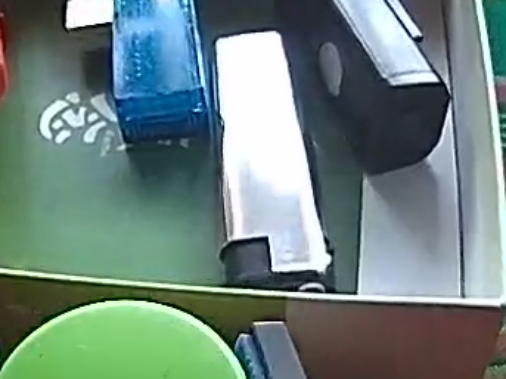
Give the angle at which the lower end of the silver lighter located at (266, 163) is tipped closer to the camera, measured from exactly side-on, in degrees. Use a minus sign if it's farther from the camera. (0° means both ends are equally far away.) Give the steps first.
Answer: Ends: lower (280, 294); upper (250, 31)
Axis, upper to lower (right, down, forward): [0.07, 0.75, -0.66]
Result: 44
